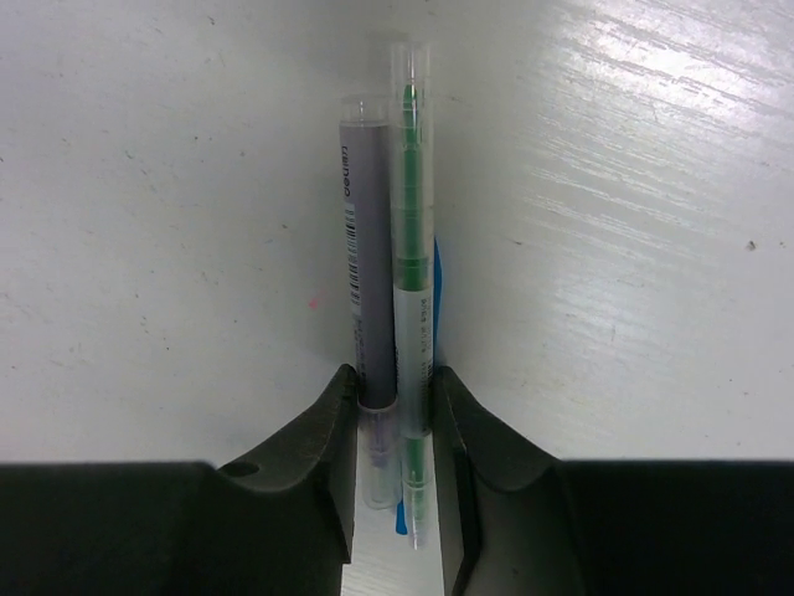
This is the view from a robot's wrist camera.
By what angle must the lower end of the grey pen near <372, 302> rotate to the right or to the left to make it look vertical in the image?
Turn it 2° left
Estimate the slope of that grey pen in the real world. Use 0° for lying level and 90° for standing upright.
2°
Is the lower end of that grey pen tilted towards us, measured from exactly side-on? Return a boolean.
False
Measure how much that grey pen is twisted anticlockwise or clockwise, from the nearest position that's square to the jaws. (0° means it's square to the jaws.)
0°
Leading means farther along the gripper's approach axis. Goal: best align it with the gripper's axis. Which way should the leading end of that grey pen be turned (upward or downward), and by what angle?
Turn it 70° down
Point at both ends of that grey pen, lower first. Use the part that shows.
<381, 508> and <363, 95>
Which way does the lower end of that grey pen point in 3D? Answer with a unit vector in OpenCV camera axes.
[0.01, 0.89, 0.46]
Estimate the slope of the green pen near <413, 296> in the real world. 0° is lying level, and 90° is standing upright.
2°
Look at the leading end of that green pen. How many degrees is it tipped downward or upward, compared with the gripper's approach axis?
69° up
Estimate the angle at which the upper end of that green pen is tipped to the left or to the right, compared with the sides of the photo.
0°
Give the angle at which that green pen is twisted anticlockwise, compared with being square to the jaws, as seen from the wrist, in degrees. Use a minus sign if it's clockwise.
1
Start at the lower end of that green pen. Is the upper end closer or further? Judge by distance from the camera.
Closer
